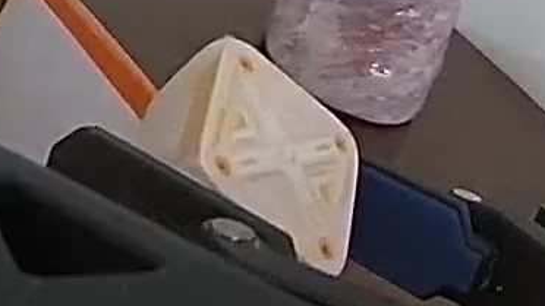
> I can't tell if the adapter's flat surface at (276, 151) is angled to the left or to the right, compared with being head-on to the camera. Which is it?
To the right
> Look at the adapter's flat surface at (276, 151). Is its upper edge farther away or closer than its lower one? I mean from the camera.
Farther away
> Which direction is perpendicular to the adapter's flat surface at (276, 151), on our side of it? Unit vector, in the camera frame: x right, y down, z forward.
(0.65, -0.53, -0.54)
